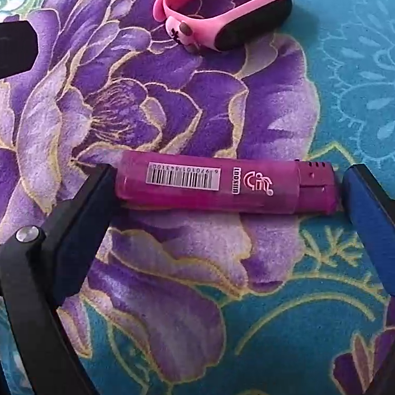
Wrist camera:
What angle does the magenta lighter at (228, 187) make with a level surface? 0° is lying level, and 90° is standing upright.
1°.
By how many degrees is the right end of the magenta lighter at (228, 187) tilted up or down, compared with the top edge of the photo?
3° down.
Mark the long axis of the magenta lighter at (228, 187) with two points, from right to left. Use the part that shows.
(341, 188) and (115, 177)
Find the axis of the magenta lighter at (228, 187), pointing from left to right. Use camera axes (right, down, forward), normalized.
(0.99, 0.07, -0.12)
